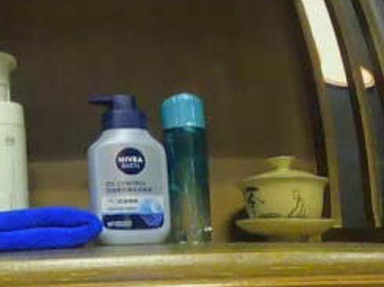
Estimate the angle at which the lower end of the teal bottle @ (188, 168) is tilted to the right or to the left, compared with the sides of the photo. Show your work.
Ends: lower (193, 244); upper (180, 93)
Result: to the right by 5 degrees
